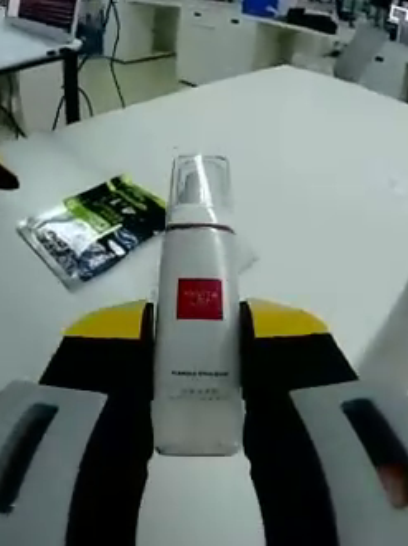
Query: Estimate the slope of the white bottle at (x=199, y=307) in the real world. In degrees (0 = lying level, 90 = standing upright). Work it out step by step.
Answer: Ends: upper (x=201, y=156); lower (x=196, y=455)
Axis, lower to upper (right, down, forward): x=0.01, y=-0.89, z=0.46
Up: x=0.11, y=-0.66, z=-0.74
Result: 14°
